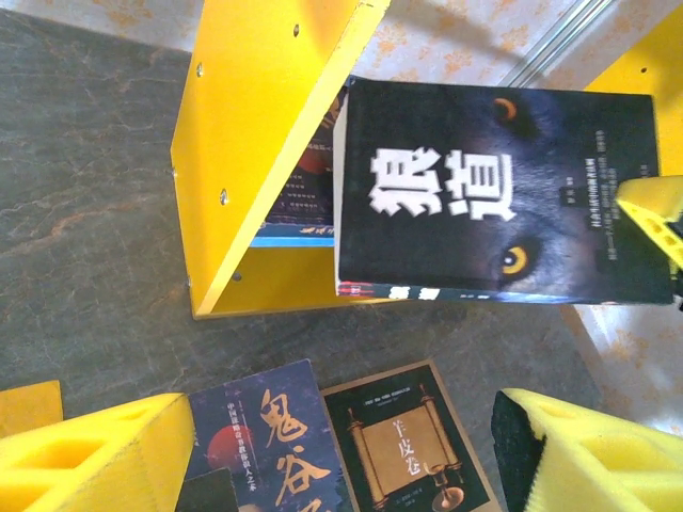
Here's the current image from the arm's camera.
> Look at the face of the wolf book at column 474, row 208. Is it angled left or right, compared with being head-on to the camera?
Right
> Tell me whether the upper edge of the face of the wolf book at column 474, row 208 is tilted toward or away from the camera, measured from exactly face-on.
Away
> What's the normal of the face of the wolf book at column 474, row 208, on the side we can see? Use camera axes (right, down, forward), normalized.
[0.11, -0.24, -0.97]
